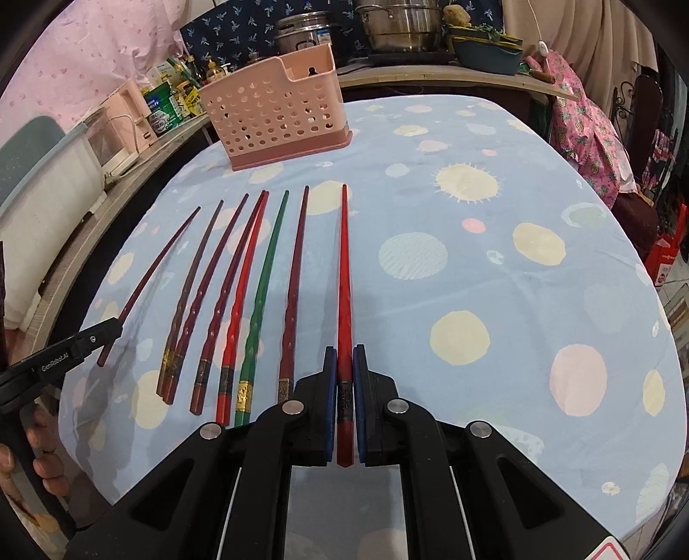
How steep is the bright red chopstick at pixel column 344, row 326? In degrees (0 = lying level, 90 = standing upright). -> 11°
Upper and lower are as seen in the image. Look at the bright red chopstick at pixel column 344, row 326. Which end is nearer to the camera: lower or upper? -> lower
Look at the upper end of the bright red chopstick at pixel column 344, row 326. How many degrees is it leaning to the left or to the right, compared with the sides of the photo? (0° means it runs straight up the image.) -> 0°
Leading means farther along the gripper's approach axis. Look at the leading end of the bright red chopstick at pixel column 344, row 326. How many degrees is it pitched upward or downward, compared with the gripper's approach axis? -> up by 28°
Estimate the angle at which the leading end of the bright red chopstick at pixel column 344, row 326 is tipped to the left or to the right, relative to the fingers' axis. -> left by 1°
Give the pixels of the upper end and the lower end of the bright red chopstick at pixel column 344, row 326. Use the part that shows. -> column 344, row 184 and column 345, row 467
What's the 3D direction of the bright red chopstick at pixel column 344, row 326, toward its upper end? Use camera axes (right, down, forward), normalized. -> [0.00, -0.65, 0.76]
